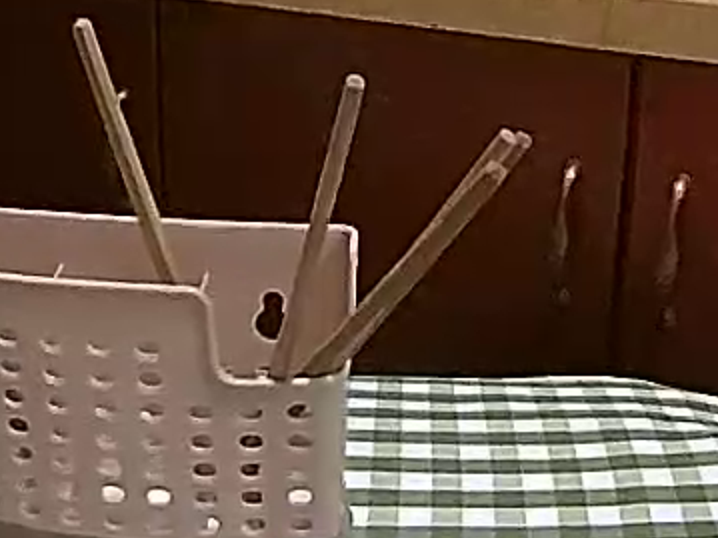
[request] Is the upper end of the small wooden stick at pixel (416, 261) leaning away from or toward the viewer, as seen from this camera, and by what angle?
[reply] Toward the viewer by 39°.
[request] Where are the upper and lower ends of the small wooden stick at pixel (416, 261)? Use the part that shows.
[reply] (524, 133) and (306, 388)
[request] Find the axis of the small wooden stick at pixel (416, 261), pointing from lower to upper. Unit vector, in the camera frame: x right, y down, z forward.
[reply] (0.48, -0.59, -0.65)
